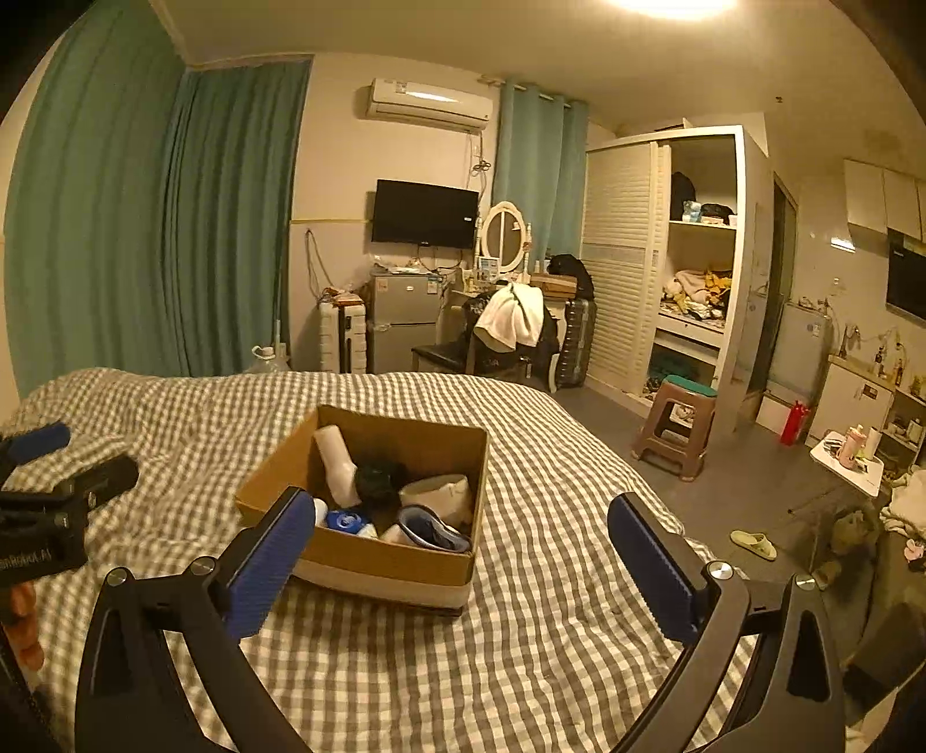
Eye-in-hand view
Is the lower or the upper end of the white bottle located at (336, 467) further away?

Upper.

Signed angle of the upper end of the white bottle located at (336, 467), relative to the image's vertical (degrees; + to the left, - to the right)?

14

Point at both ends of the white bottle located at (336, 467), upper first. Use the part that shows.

(327, 425) and (348, 507)

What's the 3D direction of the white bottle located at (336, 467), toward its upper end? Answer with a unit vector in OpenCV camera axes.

x=-0.32, y=-0.90, z=0.31

